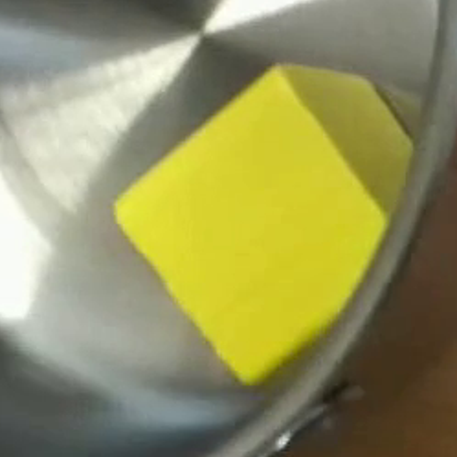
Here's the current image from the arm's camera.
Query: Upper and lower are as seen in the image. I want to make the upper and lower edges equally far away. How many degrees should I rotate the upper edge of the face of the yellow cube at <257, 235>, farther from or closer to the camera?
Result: Turn it closer to the camera by 11°
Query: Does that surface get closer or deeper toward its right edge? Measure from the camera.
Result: Closer
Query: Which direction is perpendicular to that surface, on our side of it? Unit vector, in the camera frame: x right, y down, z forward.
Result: [-0.51, -0.17, -0.84]
